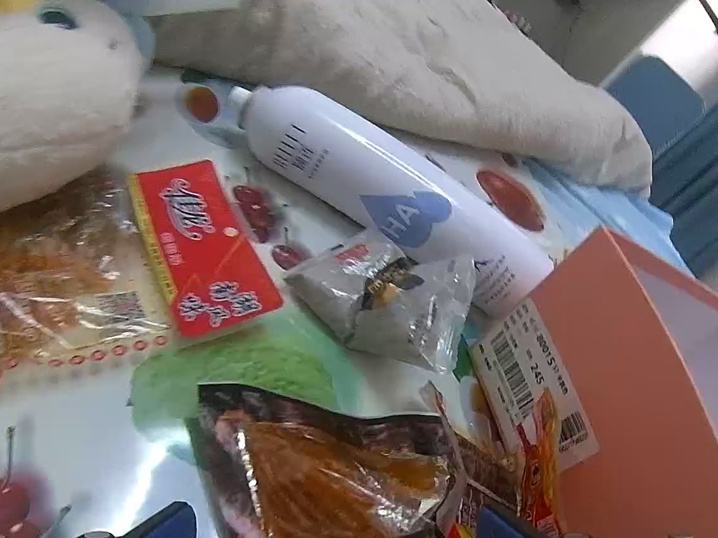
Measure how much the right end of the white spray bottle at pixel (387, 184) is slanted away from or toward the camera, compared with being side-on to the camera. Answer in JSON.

{"direction": "none", "degrees": 0}

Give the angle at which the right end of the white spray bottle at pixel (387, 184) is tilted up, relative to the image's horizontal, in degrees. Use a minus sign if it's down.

-31

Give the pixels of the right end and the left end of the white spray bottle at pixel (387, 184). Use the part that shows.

(537, 288) and (227, 99)

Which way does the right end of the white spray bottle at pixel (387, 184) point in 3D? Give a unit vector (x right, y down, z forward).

(0.85, 0.53, 0.04)

